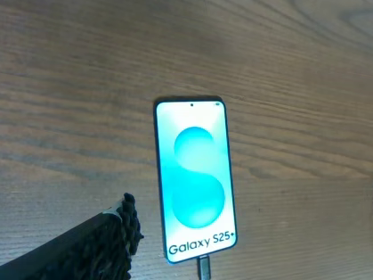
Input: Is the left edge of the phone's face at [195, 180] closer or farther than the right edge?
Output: closer
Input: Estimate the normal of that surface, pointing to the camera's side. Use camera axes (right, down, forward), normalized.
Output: x=0.26, y=-0.06, z=-0.96
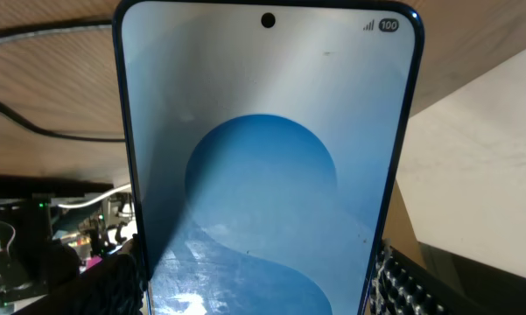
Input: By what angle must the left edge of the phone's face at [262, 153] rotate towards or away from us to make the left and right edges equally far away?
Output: 0°
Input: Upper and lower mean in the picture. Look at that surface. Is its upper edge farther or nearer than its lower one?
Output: nearer
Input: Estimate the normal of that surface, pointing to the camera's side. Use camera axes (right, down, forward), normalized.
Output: x=0.01, y=0.33, z=-0.94
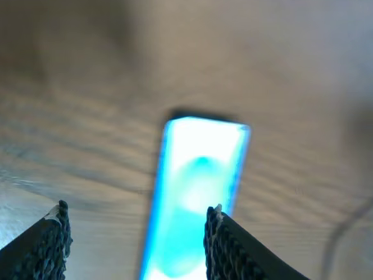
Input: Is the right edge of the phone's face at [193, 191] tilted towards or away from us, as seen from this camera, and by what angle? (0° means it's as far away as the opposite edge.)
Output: away by 41°
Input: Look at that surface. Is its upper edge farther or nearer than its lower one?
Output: nearer
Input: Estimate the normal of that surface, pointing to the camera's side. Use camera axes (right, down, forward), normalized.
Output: x=0.60, y=0.19, z=-0.78
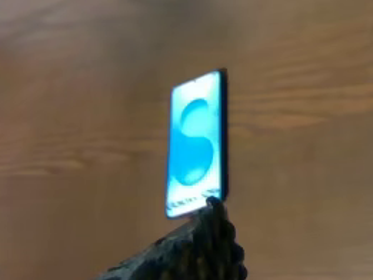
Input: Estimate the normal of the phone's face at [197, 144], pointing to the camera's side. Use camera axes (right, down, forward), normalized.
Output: x=-0.73, y=-0.24, z=-0.64
